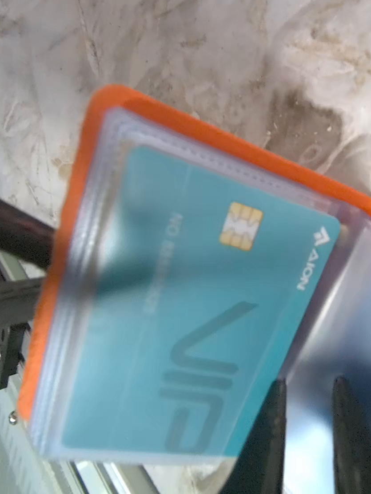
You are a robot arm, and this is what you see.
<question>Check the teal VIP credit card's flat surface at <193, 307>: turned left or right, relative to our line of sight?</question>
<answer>left</answer>
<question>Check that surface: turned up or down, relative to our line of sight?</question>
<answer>down</answer>
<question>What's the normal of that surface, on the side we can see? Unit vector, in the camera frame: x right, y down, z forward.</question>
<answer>[-0.16, 0.39, -0.91]</answer>
